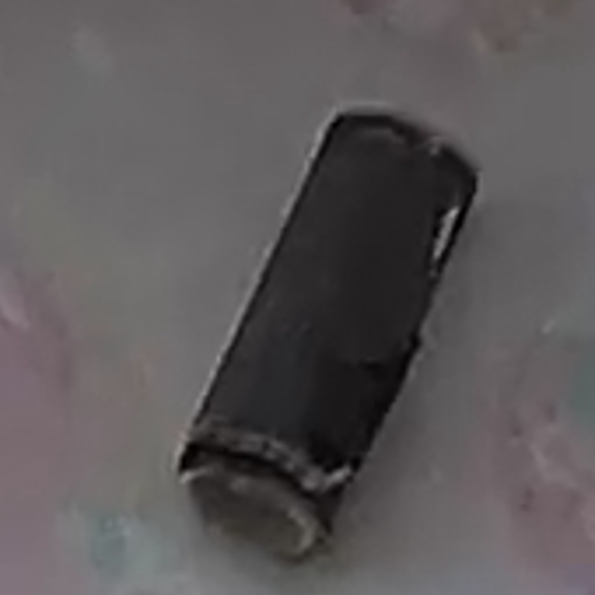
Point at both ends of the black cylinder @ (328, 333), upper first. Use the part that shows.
(412, 121) and (241, 545)
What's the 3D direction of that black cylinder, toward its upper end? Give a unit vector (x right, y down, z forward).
(0.32, -0.77, 0.55)
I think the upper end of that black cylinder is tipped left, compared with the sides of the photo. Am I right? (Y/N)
N
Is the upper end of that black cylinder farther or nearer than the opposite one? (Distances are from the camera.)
farther
